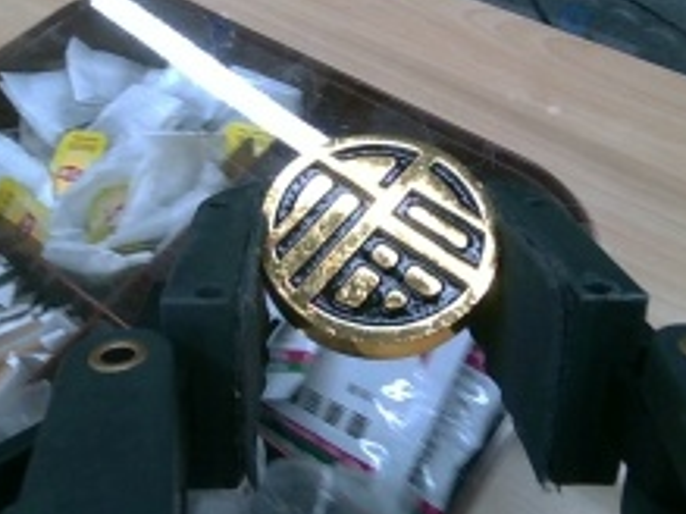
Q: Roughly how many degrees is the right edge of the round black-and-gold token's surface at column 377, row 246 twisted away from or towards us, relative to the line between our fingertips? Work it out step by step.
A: Normal (right, down, forward): x=-0.04, y=-0.38, z=-0.92
Line between the fingertips: x=1.00, y=0.00, z=0.05
Result: 5 degrees towards
